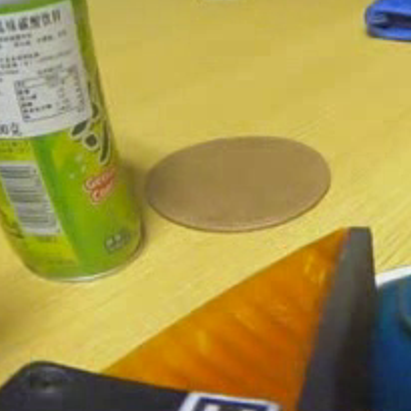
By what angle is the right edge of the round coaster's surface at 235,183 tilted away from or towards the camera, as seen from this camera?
7° towards the camera
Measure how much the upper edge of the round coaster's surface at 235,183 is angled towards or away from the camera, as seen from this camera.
57° away from the camera
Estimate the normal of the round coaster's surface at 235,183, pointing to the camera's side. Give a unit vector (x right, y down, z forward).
x=-0.09, y=-0.82, z=-0.57
